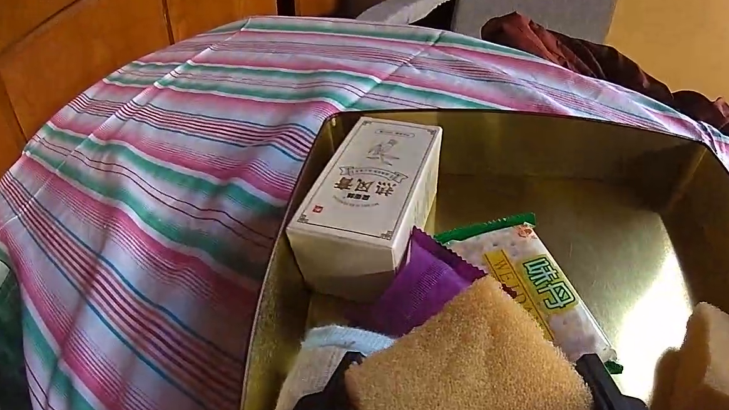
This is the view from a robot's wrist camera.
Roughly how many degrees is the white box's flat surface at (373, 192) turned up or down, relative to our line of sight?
49° up

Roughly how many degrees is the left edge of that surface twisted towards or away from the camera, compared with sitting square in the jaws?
5° towards

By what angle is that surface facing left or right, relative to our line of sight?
7° left

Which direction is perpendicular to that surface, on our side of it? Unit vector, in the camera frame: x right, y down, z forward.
(-0.10, -0.73, -0.68)

